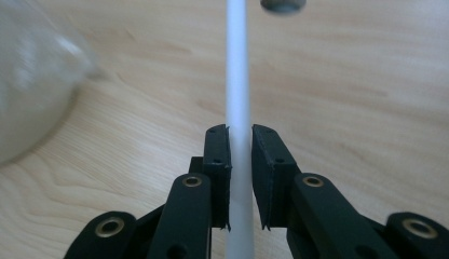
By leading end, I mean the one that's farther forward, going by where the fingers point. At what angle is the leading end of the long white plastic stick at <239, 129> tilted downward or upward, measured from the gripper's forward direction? Up by 58 degrees
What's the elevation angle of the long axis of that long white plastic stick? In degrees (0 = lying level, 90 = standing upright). 15 degrees
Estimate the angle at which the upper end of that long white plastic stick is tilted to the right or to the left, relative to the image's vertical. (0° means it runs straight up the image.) Left by 2 degrees
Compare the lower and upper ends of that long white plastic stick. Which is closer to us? Lower
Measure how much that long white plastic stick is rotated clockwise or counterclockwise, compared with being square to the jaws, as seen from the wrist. CCW by 1 degree
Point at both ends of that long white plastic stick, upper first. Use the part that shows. <234, 0> and <244, 258>
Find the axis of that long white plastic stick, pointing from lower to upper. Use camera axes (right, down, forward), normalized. x=-0.02, y=-0.97, z=0.26
